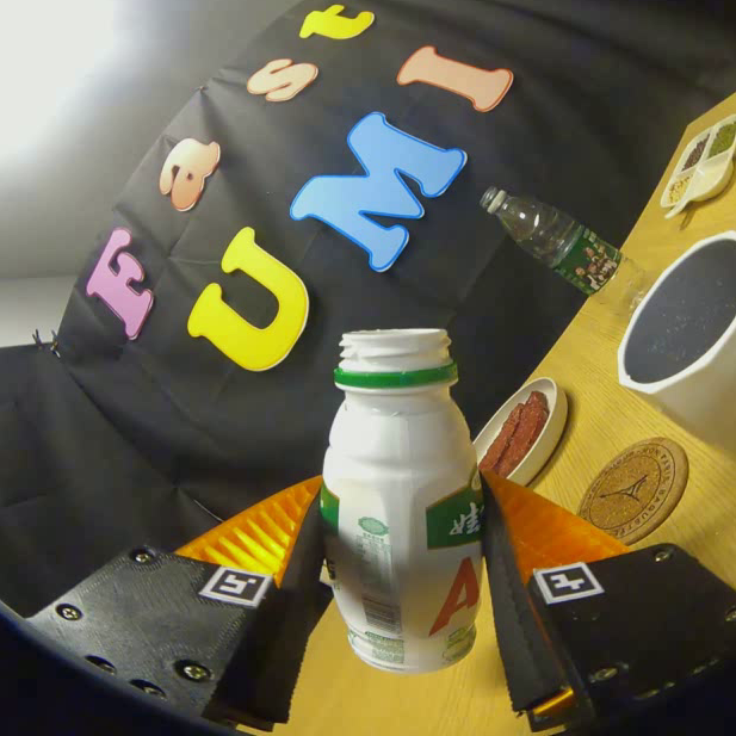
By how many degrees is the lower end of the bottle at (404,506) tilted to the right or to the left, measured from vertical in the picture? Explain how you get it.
Ends: lower (424,674); upper (388,329)
Result: 6 degrees right

